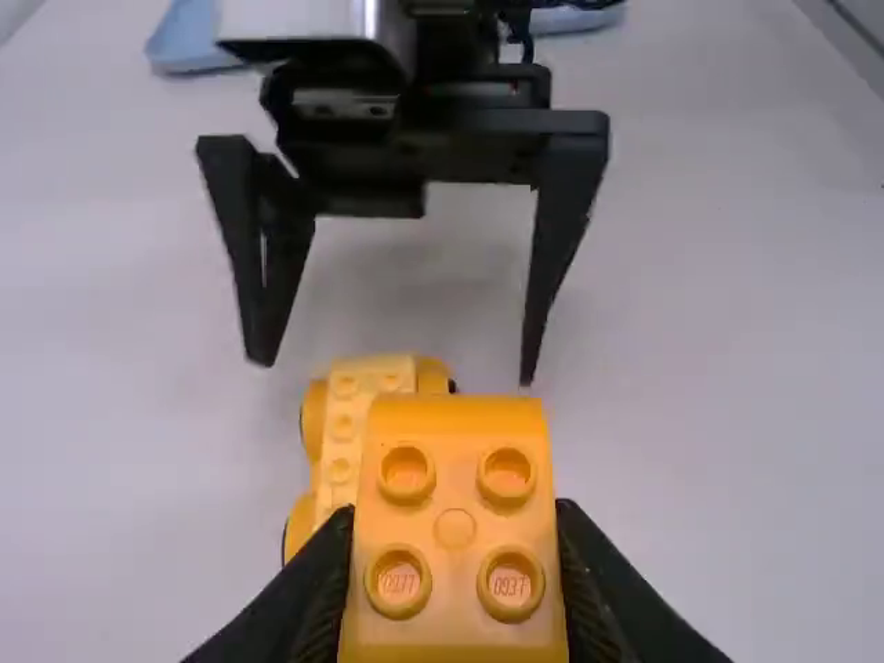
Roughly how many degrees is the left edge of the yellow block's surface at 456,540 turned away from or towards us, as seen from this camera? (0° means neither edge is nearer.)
away by 2 degrees
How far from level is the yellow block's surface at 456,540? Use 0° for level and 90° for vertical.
3 degrees
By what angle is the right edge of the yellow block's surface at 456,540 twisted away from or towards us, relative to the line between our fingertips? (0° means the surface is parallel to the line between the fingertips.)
towards by 2 degrees
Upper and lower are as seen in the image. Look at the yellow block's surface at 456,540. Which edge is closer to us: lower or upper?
lower
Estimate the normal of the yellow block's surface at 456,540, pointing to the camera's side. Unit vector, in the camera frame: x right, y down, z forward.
[-0.06, -0.61, -0.79]
